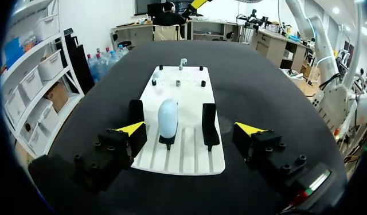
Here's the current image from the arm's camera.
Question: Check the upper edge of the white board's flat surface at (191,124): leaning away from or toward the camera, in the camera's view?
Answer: away from the camera

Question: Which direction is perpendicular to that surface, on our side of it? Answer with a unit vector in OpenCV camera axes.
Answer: x=-0.02, y=-0.70, z=-0.71

